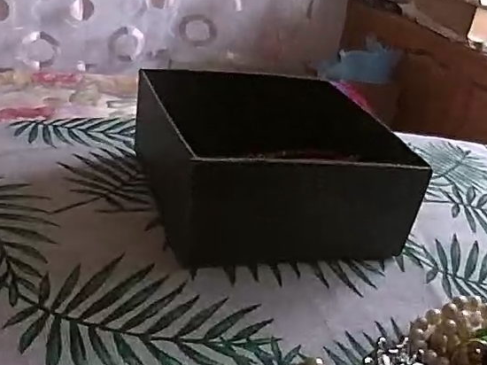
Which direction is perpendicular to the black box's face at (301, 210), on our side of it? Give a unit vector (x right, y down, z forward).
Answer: [0.32, 0.49, -0.81]
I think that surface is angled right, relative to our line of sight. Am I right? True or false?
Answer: true
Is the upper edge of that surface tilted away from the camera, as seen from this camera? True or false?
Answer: false
